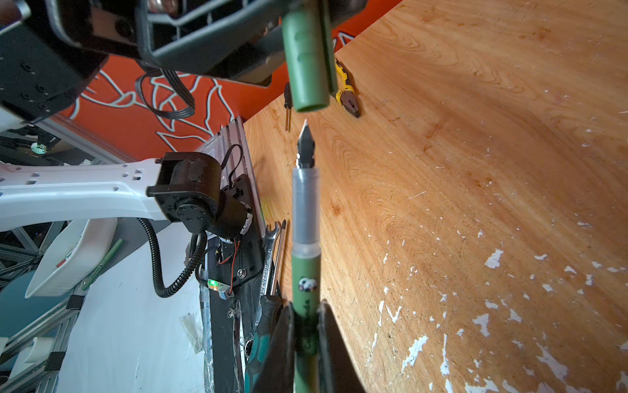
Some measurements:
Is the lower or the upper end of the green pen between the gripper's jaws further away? the lower end
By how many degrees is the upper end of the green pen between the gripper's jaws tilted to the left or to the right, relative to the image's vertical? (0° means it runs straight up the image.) 0 degrees
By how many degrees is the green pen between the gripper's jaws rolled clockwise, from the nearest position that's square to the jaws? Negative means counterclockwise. 0
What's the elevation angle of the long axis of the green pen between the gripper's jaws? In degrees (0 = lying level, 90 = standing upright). 35 degrees
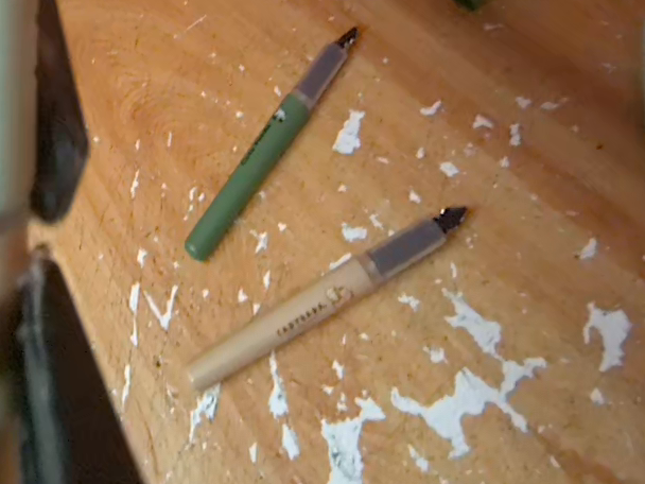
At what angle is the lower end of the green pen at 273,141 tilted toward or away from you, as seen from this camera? toward me by 13 degrees
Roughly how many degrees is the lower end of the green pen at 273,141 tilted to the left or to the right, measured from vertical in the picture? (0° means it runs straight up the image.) to the left by 35 degrees
